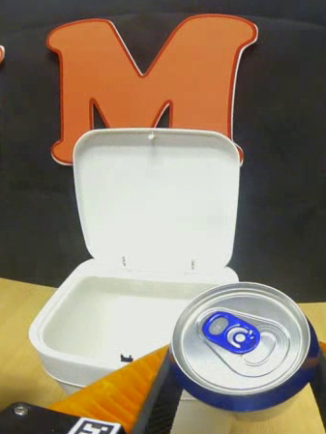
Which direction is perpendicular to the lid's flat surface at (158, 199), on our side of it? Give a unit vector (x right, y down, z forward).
(-0.21, 0.37, -0.90)
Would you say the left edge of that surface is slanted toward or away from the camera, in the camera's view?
Away from the camera.
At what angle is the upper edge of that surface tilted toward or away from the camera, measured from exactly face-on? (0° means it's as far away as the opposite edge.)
Toward the camera by 19 degrees.
